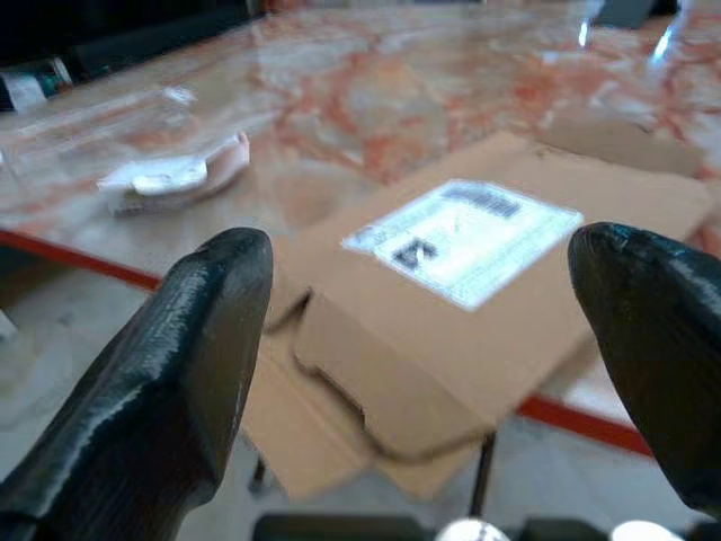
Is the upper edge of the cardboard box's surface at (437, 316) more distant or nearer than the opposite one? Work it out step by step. Normal (right, down, forward): [-0.07, -0.78, -0.63]
Result: More distant.
